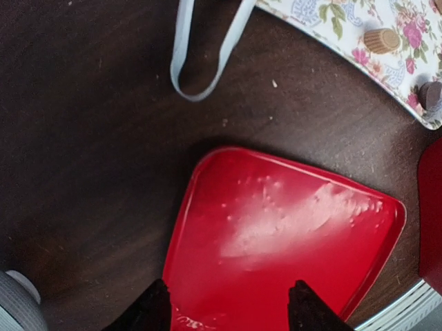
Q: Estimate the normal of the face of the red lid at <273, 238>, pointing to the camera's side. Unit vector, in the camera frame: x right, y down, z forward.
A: x=0.07, y=0.22, z=-0.97
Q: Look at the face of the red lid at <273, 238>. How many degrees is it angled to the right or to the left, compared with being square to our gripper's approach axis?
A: Right by 6°
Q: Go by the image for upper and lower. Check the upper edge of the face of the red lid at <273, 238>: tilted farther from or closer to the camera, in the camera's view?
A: Closer
